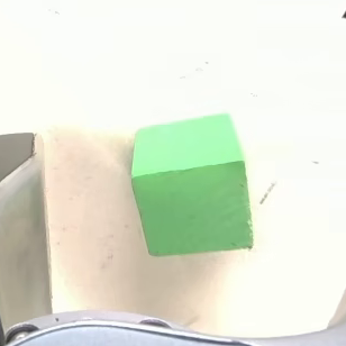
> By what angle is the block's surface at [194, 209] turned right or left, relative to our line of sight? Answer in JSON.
{"direction": "none", "degrees": 0}
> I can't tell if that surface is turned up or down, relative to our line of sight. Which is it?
down
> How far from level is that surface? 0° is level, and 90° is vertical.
4°
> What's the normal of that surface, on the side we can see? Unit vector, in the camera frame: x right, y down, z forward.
(-0.03, 0.50, -0.87)
